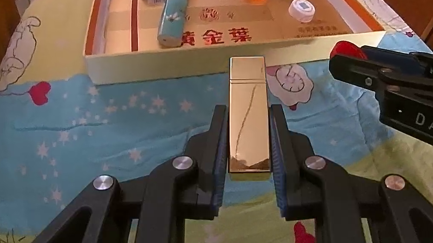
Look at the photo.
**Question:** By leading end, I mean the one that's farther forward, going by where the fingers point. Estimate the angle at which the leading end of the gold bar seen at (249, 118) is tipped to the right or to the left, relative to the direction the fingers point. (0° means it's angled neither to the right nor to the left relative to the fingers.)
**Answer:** 2° left

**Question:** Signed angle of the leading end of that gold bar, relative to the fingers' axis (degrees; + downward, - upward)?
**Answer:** -33

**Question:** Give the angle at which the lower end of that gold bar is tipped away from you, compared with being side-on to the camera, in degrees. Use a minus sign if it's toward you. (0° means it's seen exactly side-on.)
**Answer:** -27

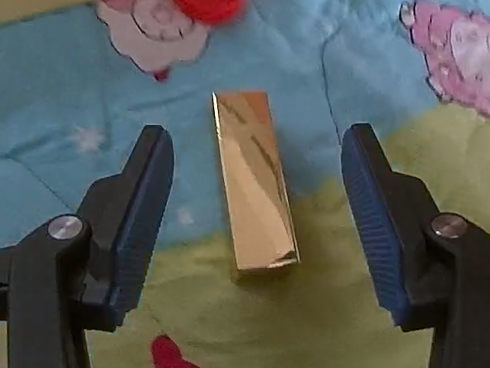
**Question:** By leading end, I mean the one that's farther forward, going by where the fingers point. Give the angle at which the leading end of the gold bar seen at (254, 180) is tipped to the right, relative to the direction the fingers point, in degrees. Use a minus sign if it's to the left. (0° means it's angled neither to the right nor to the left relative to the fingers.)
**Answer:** -12

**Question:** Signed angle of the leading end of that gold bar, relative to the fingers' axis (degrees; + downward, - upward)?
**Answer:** -33

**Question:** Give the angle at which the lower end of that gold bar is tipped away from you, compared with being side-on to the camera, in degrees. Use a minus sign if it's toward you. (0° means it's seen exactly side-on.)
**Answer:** -22

